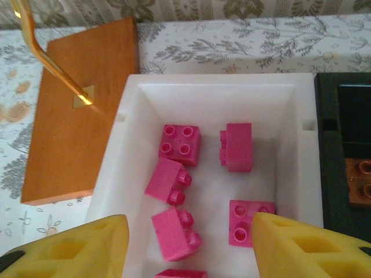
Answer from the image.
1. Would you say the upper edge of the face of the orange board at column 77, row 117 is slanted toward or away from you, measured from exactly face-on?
away from me
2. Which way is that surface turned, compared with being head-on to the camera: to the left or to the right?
to the left
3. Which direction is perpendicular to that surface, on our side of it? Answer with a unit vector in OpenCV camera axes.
x=-0.21, y=-0.38, z=-0.90
